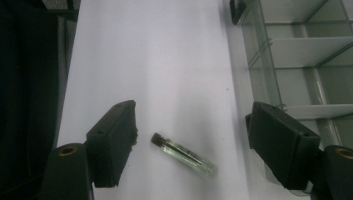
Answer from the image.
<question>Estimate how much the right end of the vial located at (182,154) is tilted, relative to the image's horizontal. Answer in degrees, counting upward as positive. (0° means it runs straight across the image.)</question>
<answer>-31</answer>
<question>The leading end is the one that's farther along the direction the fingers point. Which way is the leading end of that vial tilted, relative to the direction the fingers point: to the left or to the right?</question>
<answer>left</answer>
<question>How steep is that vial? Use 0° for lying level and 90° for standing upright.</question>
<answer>2°</answer>
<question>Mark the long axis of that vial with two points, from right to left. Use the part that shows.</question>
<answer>(214,172) and (152,136)</answer>
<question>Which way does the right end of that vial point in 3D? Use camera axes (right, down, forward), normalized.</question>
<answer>x=0.87, y=0.49, z=-0.10</answer>
